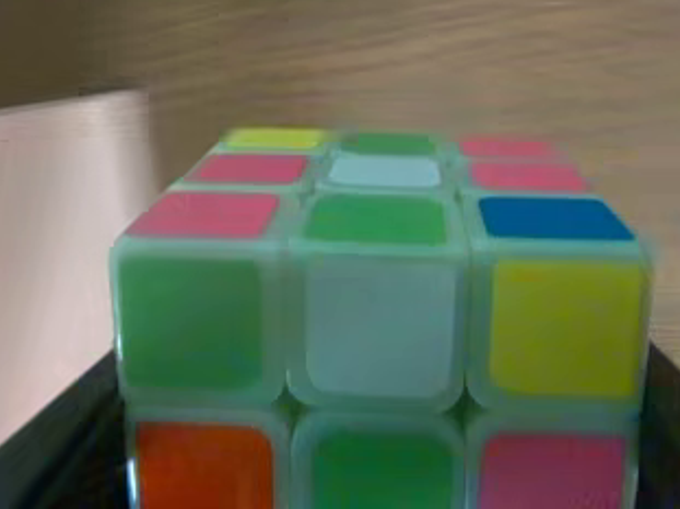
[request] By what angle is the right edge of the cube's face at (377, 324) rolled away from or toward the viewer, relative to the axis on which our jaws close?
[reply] toward the viewer by 3 deg
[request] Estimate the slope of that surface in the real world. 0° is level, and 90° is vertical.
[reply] 24 deg
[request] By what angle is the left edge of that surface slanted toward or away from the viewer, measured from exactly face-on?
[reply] away from the viewer by 2 deg
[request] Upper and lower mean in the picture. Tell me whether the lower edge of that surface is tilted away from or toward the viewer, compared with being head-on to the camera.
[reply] away from the viewer
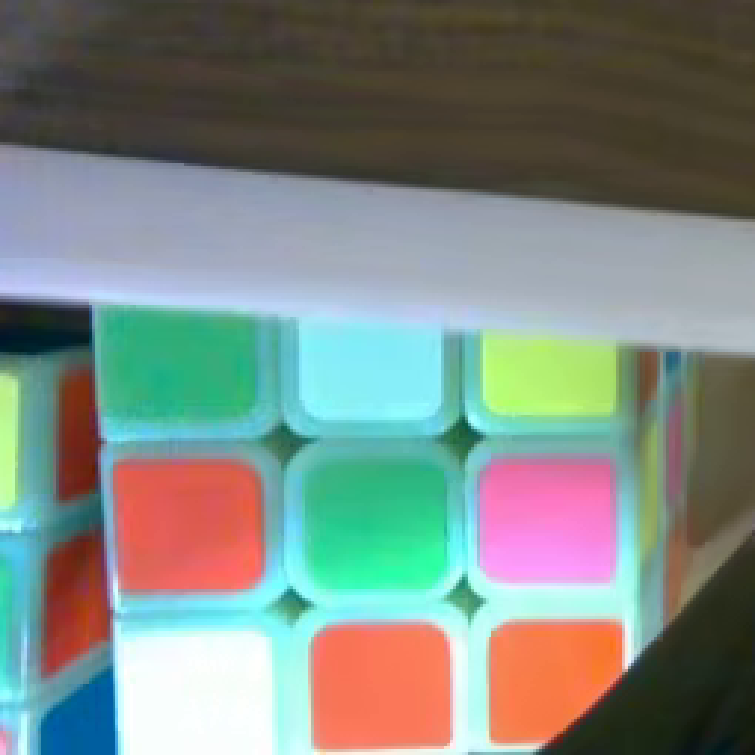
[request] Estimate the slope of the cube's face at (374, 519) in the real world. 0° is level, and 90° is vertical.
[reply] 1 deg
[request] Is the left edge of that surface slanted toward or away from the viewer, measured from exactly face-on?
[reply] away from the viewer
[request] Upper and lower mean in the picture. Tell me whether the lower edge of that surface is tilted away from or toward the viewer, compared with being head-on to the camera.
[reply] away from the viewer
